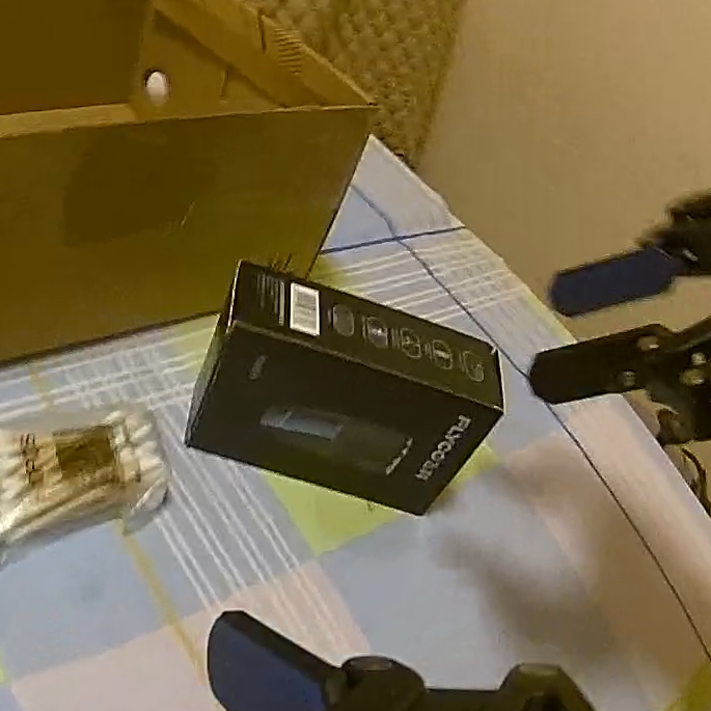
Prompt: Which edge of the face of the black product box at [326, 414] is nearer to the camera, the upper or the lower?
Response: upper

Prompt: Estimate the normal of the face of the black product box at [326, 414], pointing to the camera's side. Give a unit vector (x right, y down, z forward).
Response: [0.04, 0.66, -0.75]

